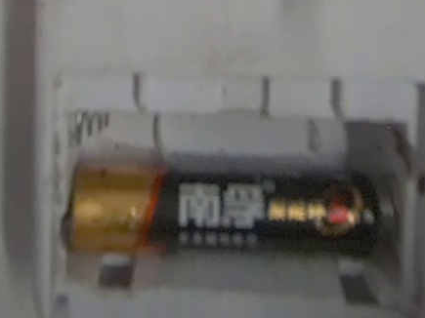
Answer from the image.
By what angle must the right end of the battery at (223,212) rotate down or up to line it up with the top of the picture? turn it 2° up
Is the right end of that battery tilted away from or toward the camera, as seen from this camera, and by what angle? 4° away from the camera
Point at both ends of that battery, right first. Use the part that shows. (389,218) and (64,207)
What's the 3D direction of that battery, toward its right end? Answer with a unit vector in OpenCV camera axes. [1.00, 0.01, 0.05]
